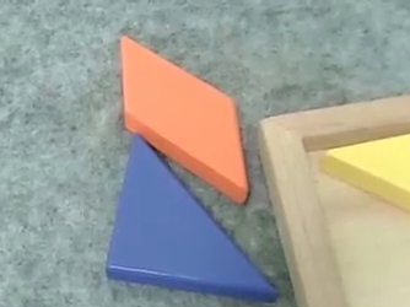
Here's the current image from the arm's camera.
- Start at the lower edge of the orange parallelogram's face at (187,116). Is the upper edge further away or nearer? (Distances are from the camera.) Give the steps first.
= Normal (right, down, forward): (0.06, -0.58, -0.81)
Result: further away
